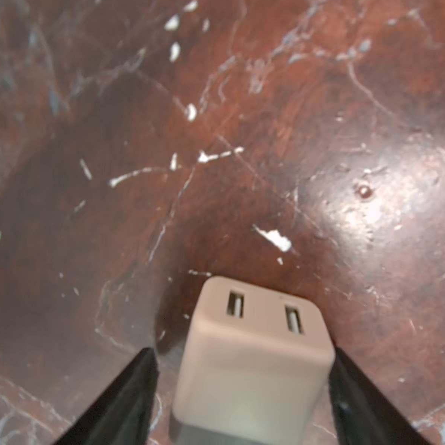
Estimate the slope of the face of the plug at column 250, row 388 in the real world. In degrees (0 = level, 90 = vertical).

6 deg

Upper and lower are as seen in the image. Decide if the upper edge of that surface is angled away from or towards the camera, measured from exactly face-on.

Towards

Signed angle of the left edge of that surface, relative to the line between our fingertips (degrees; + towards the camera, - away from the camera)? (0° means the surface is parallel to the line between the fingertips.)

-1

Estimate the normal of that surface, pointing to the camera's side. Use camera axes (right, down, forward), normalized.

[-0.08, 0.25, -0.97]

